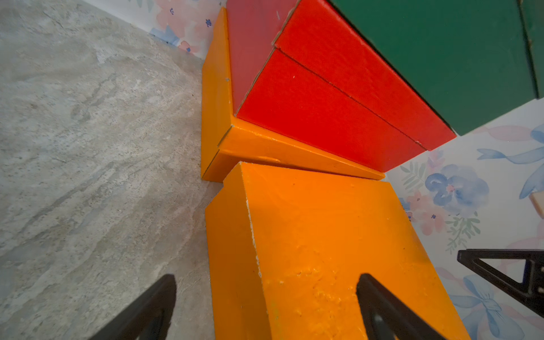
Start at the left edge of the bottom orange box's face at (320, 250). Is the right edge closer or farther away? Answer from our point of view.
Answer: farther away
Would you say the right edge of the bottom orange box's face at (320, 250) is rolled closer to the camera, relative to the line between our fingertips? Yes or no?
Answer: no
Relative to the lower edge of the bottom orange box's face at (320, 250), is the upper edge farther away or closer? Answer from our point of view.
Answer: farther away
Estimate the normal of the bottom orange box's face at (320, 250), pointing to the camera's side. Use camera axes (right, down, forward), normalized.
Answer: [0.55, -0.47, -0.68]
